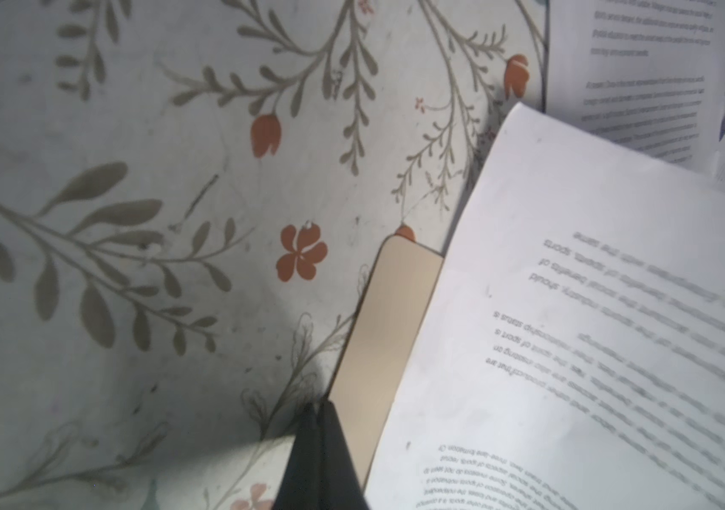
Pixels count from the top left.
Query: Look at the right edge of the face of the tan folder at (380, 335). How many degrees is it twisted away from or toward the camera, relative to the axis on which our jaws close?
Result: away by 20 degrees
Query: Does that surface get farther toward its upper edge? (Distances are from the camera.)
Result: no
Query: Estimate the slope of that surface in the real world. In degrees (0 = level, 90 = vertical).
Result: 4 degrees
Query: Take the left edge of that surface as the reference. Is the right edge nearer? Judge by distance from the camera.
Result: no
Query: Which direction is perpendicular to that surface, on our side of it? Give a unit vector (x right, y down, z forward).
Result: x=0.50, y=0.17, z=-0.85
